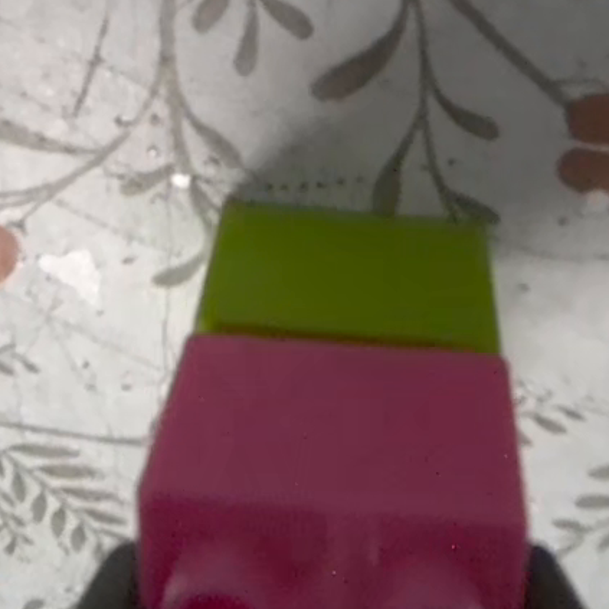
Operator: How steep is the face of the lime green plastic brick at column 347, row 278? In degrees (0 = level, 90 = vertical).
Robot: 86 degrees.
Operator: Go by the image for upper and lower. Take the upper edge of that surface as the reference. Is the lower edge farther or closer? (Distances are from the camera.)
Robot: Closer.
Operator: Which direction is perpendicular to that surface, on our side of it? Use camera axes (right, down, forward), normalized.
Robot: x=0.04, y=-0.80, z=-0.60
